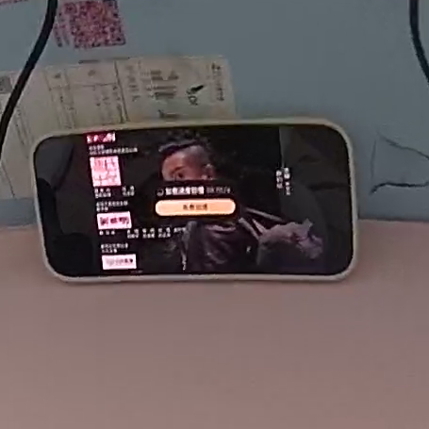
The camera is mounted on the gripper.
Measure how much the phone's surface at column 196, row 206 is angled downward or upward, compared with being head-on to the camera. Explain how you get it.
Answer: Normal (right, down, forward): (-0.02, 0.12, -0.99)
Result: Down by 6 degrees.
